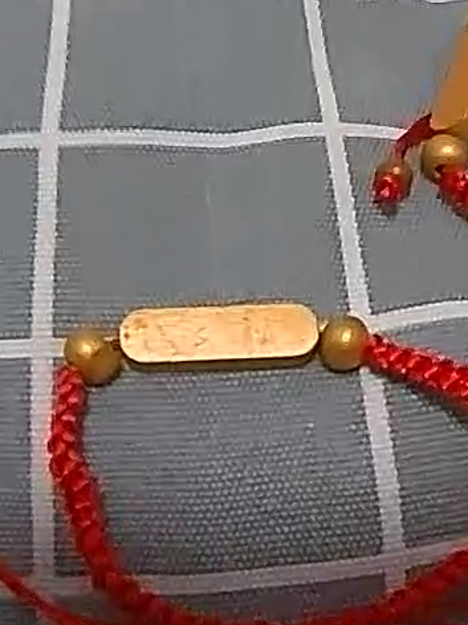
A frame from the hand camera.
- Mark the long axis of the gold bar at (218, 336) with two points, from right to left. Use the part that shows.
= (320, 333) and (117, 338)
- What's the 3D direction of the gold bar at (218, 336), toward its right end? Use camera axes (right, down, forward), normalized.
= x=1.00, y=-0.03, z=0.07
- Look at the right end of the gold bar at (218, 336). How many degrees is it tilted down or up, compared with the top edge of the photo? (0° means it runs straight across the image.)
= 1 degree up
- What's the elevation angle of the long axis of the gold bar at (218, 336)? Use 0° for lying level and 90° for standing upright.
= 1 degree
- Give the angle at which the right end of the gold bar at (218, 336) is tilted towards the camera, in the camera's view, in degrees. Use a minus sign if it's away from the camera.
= -3
